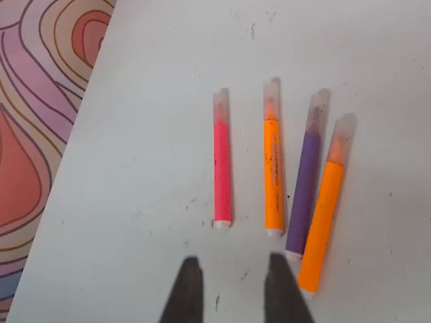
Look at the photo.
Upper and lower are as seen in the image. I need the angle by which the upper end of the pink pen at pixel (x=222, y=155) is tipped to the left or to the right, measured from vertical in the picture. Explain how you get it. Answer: Ends: upper (x=220, y=88); lower (x=223, y=227)
Result: To the left by 1°.
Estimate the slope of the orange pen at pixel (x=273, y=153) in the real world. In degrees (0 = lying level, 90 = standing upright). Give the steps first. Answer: Ends: lower (x=275, y=235); upper (x=270, y=78)
Axis, upper to lower (right, down, forward): (-0.04, 0.93, -0.36)
Up: (-0.61, -0.27, -0.75)
Result: 2°.
